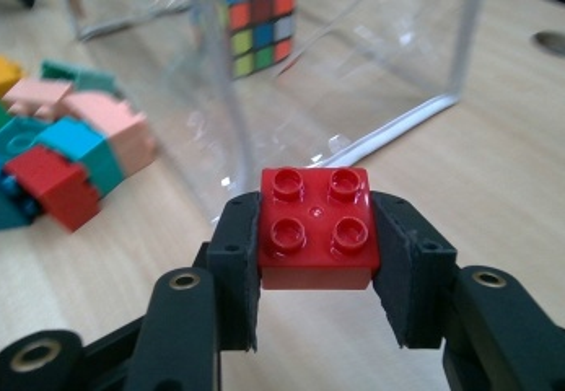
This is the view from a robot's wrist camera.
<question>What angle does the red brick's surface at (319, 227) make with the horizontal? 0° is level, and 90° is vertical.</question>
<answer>3 degrees</answer>
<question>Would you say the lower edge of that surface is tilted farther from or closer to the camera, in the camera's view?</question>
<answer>closer</answer>
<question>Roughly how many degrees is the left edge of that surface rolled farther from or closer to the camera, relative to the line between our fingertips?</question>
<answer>farther by 2 degrees</answer>
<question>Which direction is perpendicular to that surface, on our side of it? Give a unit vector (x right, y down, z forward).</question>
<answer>x=-0.03, y=-0.61, z=-0.79</answer>
